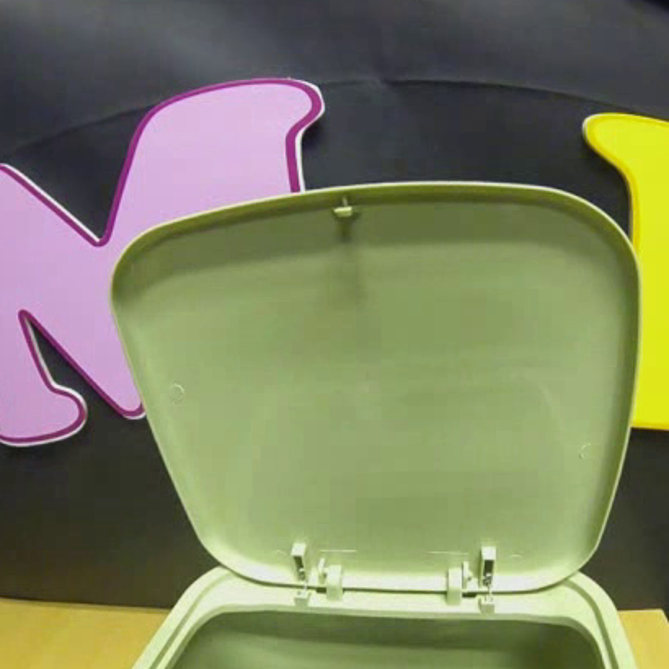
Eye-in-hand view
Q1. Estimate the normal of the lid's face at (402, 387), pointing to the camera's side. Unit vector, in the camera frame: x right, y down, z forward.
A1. [-0.18, 0.27, -0.95]

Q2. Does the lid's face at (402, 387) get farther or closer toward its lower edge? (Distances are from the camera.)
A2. Farther

